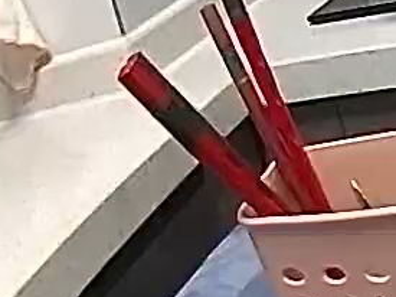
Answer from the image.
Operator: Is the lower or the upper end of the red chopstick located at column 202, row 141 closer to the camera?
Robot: The upper end
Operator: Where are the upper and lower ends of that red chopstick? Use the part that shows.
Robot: column 124, row 61 and column 282, row 221
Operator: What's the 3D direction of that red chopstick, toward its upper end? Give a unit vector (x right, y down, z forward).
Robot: [-0.65, -0.61, -0.46]
